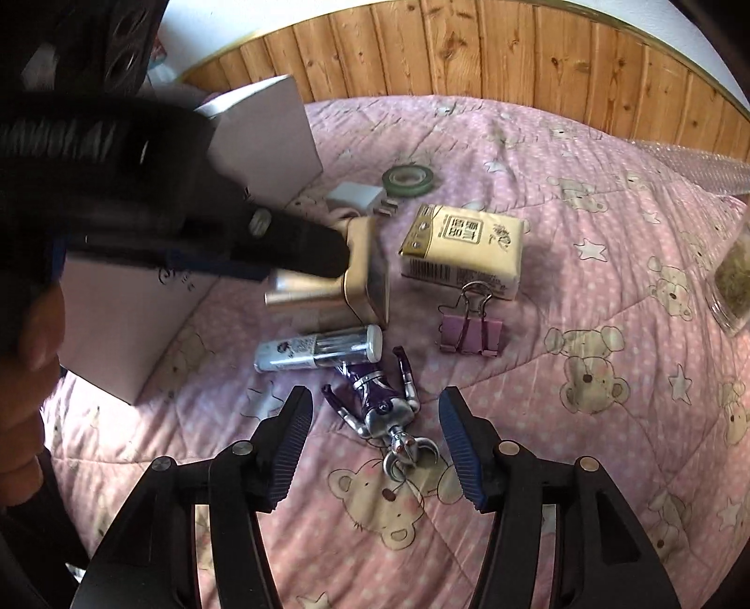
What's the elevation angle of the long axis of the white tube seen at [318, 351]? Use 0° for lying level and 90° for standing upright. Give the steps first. Ends: right [383, 340]; left [253, 361]
Axis, left to right (right, down, forward): (0.93, -0.20, -0.30)
Up: (-0.17, -0.56, -0.81)
Result: 12 degrees.
